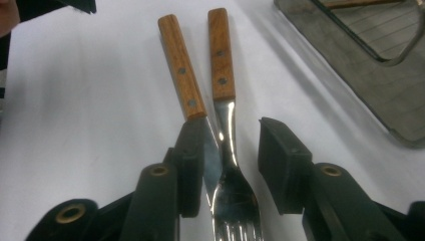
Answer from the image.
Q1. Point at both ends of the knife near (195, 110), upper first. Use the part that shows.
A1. (164, 16) and (226, 200)

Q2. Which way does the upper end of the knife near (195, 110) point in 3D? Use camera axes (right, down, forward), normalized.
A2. x=-0.31, y=-0.86, z=0.40

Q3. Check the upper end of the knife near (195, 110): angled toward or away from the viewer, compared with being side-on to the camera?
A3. Away

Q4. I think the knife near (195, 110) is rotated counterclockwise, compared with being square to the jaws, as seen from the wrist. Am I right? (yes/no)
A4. Yes

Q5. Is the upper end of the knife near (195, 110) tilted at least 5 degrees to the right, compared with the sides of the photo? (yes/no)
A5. No

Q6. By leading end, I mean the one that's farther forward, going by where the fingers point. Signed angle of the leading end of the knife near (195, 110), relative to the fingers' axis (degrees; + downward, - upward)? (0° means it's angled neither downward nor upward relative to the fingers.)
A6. -47

